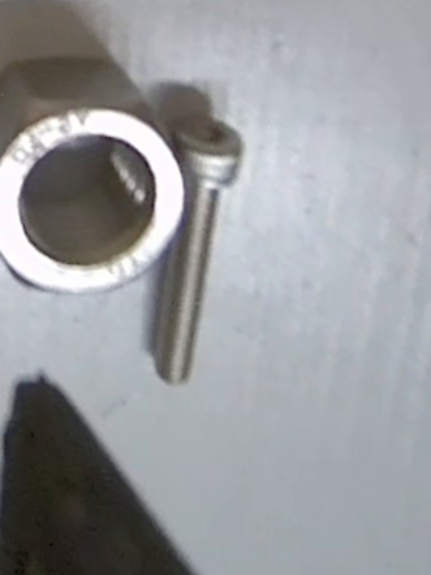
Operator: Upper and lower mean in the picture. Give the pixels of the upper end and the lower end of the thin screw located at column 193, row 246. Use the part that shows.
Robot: column 220, row 117 and column 166, row 381
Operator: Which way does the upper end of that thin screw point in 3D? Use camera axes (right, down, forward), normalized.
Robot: [0.24, -0.81, -0.54]
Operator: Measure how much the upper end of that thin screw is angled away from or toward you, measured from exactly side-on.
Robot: toward by 32 deg
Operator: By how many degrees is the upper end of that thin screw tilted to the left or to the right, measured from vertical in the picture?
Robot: right by 12 deg
